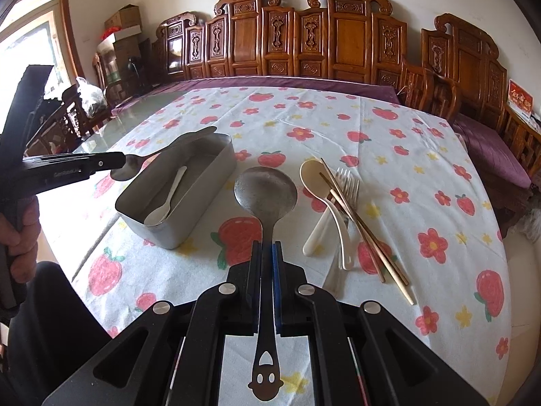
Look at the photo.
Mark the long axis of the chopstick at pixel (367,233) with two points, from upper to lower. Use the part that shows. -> (314,163) and (412,305)
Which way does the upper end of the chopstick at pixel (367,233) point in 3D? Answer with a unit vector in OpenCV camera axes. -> [-0.36, -0.72, 0.60]
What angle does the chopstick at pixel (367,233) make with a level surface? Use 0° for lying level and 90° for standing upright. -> 4 degrees.
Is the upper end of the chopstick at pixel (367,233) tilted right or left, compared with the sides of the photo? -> Left.
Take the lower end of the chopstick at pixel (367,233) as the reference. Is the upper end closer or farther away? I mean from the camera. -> Farther away.
